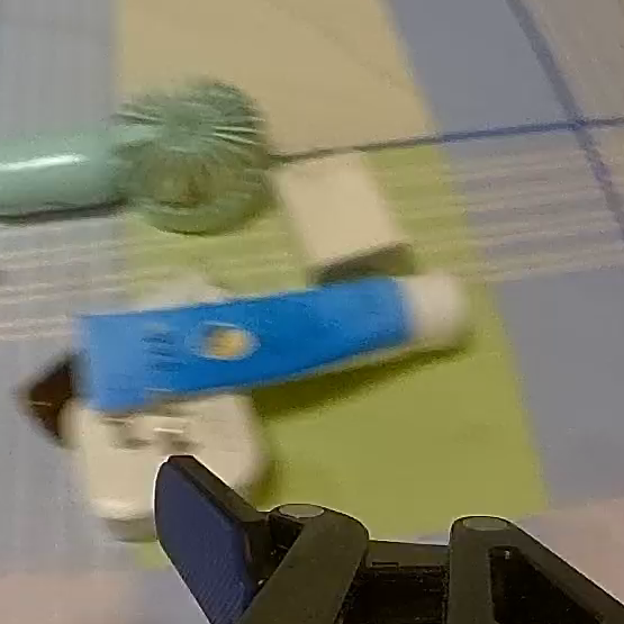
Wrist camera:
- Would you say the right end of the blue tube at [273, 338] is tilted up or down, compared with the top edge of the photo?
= up
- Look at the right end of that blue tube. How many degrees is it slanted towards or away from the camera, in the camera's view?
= away from the camera by 8 degrees
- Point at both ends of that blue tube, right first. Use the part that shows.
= [464, 299] and [80, 373]
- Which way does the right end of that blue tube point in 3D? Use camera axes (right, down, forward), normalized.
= (0.97, -0.18, 0.19)
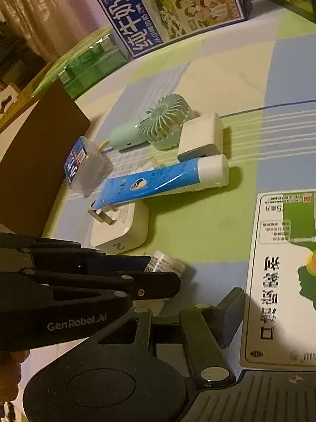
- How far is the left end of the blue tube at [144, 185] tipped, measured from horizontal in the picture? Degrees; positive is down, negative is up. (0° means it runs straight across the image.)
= 15
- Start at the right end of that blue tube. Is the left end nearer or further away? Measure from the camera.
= further away
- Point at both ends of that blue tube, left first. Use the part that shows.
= [89, 201] and [200, 170]
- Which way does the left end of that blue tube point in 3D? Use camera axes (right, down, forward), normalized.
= (-0.83, 0.16, 0.53)
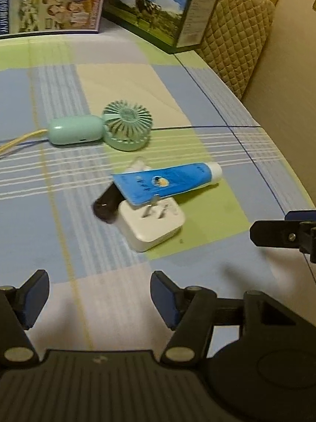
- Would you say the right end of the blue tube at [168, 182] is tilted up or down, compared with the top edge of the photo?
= up
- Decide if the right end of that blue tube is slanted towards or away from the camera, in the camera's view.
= away from the camera
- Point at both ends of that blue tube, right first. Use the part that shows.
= [221, 170] and [116, 193]
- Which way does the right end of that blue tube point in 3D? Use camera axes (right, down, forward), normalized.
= (0.84, -0.22, 0.50)
